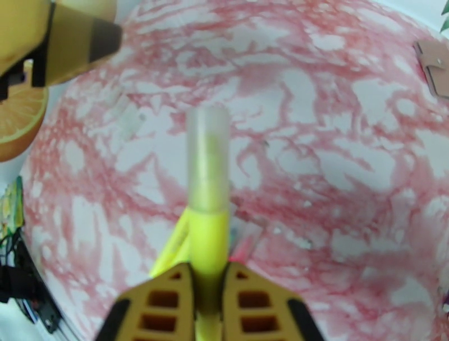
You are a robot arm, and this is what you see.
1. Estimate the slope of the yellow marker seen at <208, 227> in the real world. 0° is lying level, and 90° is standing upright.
26 deg
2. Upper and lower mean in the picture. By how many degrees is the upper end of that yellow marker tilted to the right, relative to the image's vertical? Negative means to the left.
0
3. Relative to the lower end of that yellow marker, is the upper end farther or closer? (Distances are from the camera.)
Closer
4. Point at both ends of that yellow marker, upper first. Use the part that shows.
<208, 107> and <209, 340>
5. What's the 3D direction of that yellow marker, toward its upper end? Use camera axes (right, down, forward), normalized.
x=0.01, y=-0.99, z=-0.15
